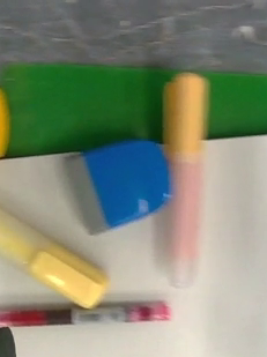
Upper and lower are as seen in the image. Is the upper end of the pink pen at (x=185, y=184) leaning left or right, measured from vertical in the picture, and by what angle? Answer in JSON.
{"direction": "none", "degrees": 0}
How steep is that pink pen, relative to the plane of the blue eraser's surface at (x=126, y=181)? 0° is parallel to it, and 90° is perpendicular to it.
2°
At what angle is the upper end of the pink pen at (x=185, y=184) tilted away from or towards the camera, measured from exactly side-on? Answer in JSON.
{"direction": "towards", "degrees": 6}
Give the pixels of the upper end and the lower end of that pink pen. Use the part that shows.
(x=185, y=73) and (x=186, y=287)
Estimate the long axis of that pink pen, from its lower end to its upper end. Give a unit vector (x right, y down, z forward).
x=-0.03, y=-1.00, z=-0.08
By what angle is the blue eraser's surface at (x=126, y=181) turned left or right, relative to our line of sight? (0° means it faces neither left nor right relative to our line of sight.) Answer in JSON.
{"direction": "right", "degrees": 14}
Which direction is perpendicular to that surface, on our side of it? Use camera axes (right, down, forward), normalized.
x=0.26, y=0.05, z=-0.96
